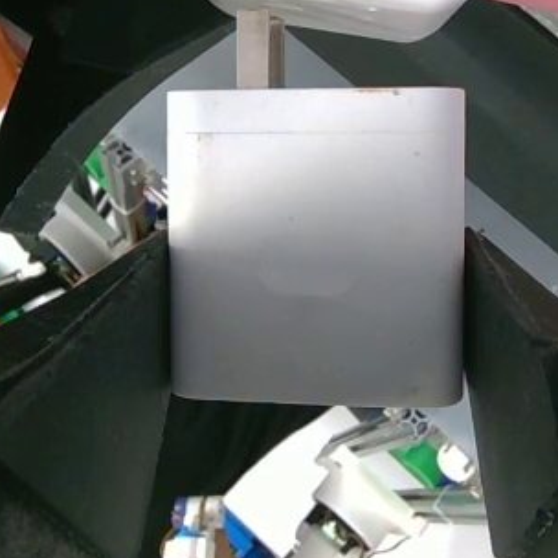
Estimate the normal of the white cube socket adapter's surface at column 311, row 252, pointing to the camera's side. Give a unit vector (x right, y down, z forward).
(-0.18, 0.19, -0.97)
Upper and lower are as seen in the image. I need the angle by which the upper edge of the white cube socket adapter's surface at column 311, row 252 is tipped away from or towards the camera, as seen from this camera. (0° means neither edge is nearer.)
9 deg towards the camera
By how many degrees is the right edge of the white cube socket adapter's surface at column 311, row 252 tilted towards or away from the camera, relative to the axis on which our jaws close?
4 deg towards the camera
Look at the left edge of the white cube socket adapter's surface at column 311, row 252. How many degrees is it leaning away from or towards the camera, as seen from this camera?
8 deg away from the camera
